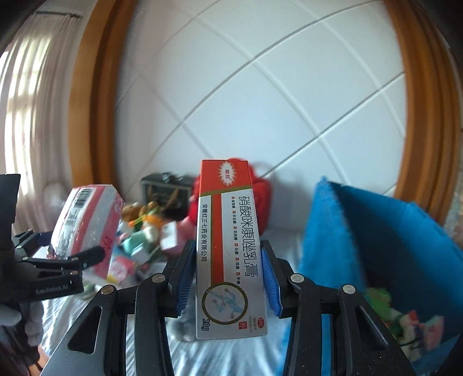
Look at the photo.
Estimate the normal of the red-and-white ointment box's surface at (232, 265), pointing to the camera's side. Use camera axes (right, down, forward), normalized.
[0.05, -0.64, -0.77]

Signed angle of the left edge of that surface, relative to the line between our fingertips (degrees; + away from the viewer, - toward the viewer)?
-2

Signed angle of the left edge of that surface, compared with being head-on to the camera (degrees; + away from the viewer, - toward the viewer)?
-3

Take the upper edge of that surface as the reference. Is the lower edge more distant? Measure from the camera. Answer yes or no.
no

